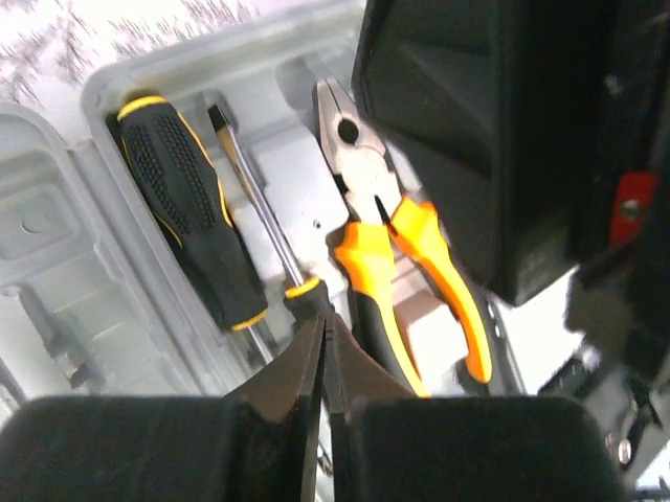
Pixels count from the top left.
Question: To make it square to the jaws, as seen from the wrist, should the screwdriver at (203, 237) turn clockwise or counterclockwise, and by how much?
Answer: turn it clockwise by 26 degrees

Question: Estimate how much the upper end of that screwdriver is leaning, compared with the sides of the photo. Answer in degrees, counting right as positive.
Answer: -26

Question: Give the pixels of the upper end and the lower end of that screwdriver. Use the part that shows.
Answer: (137, 98) and (264, 361)

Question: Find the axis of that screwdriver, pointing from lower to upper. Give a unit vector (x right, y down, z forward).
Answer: [-0.36, -0.90, -0.23]

